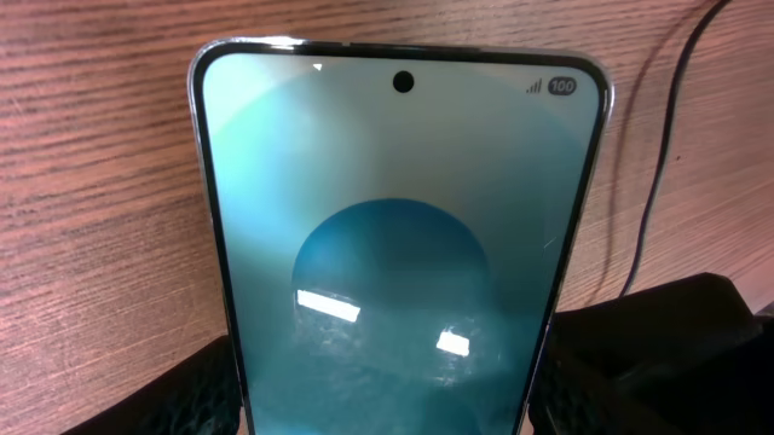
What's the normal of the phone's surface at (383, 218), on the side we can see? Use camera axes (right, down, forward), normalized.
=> x=-0.01, y=0.40, z=-0.92
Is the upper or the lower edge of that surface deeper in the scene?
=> lower
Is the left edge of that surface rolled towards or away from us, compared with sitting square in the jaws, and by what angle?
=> 0°
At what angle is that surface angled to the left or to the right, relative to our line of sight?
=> left by 1°
